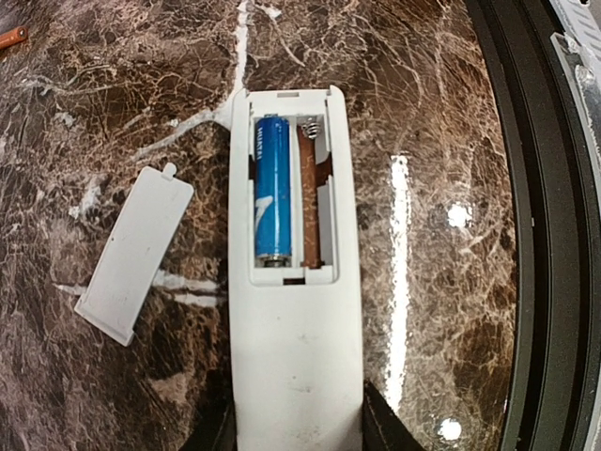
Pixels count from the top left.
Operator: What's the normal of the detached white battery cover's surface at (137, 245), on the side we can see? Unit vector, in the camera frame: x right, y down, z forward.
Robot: x=0.01, y=-0.18, z=-0.98
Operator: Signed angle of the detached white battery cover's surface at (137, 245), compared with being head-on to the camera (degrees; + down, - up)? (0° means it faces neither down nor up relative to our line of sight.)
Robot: -8
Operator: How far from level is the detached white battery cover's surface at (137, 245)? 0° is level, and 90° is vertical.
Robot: 1 degree.
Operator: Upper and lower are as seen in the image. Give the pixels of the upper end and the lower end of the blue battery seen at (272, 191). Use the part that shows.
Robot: (271, 116) and (275, 265)
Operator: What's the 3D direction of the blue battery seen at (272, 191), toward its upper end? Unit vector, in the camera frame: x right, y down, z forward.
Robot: x=-0.05, y=-0.99, z=0.17
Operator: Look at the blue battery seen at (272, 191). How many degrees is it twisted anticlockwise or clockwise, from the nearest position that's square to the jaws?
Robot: Anticlockwise by 2 degrees.
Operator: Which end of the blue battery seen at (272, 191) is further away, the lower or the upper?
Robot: The upper end.
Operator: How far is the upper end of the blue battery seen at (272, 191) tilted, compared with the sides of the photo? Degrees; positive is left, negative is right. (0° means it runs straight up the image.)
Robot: 2
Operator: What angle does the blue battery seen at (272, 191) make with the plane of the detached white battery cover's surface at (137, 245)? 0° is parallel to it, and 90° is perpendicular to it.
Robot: 1 degree.
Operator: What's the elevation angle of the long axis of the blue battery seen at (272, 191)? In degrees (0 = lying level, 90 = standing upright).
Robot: 2 degrees.
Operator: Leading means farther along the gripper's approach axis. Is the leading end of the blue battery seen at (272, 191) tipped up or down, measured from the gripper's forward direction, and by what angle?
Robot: Up by 57 degrees.
